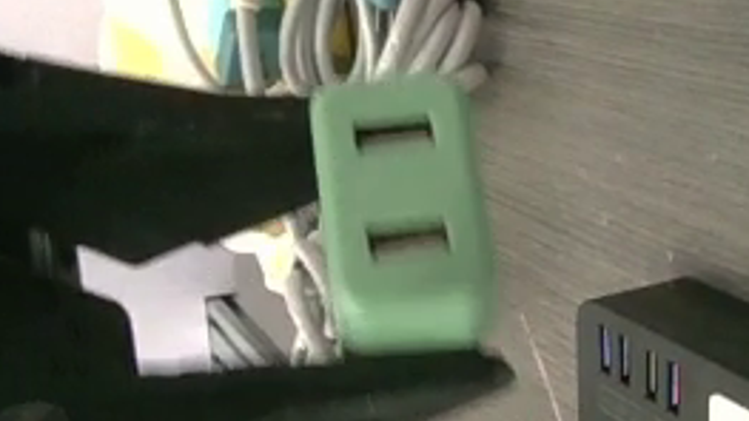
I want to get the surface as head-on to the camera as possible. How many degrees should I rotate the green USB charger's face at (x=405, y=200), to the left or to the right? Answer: Turn it right by 2 degrees.
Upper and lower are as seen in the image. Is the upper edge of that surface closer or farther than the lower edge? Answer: Farther.
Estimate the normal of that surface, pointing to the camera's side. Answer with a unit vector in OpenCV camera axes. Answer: x=-0.06, y=-0.34, z=-0.94
